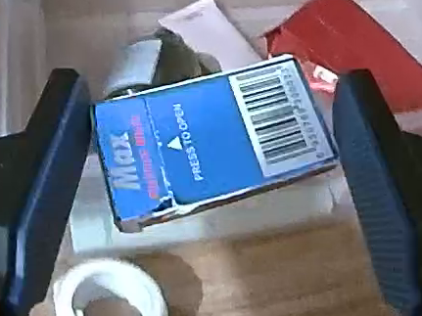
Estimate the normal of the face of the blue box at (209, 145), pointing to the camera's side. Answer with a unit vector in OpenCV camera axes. [0.05, -0.33, -0.94]
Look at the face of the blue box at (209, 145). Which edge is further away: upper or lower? The upper edge.
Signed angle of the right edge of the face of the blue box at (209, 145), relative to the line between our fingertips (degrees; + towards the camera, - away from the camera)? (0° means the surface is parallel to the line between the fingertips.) -2
